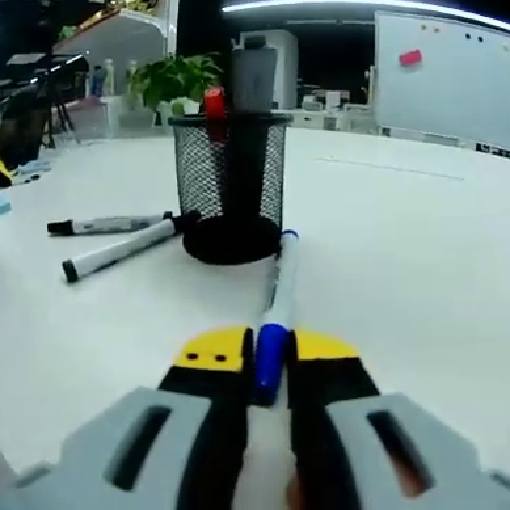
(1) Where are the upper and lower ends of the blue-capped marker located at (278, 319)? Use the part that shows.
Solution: (292, 231) and (262, 405)
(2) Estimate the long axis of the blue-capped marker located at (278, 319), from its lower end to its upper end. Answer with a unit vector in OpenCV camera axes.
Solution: (0.19, -0.50, 0.85)
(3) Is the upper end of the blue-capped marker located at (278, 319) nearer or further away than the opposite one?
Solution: Further away.
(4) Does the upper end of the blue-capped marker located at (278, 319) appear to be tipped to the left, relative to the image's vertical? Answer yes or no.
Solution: No.
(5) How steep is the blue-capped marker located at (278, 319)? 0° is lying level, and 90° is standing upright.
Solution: 1°.
